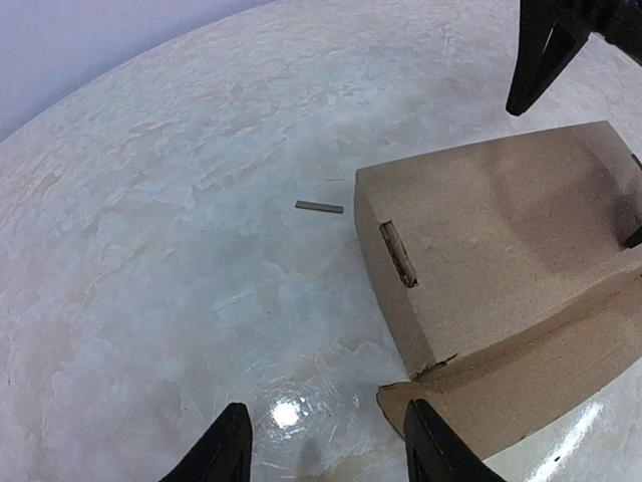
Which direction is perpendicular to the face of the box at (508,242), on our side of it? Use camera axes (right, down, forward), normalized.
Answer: [-0.09, -0.48, -0.87]
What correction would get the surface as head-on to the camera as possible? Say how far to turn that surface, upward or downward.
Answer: Turn it down by 31 deg
